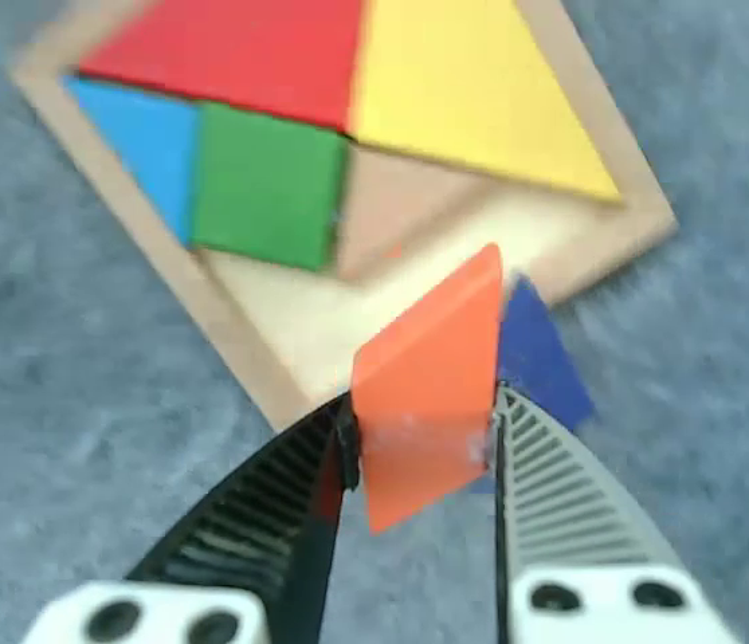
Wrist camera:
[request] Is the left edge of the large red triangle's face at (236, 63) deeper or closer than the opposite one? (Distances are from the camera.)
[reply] Deeper.
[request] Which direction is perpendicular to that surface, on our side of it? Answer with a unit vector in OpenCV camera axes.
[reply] x=-0.10, y=0.25, z=-0.96
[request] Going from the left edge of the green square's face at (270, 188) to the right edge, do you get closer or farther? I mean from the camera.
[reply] Closer.
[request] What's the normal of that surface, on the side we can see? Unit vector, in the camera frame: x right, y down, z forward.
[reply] x=-0.10, y=0.25, z=-0.96
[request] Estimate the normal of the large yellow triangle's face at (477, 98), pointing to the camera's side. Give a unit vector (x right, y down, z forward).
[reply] x=-0.08, y=0.24, z=-0.97
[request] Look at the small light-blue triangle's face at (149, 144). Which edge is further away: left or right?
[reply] Left.
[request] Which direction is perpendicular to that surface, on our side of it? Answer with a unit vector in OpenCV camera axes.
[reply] x=-0.10, y=0.26, z=-0.96
